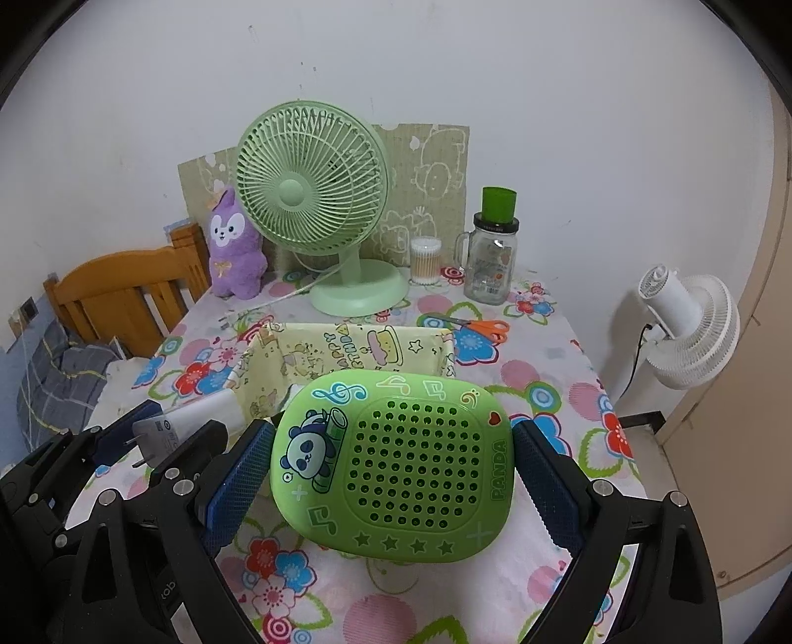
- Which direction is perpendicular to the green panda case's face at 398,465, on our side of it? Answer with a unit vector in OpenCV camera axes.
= [0.01, -0.60, -0.80]
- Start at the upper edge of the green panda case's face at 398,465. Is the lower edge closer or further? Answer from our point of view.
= Closer
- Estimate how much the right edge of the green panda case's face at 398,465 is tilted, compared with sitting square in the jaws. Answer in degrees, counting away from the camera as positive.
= 0
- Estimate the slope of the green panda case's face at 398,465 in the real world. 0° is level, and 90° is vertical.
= 16 degrees
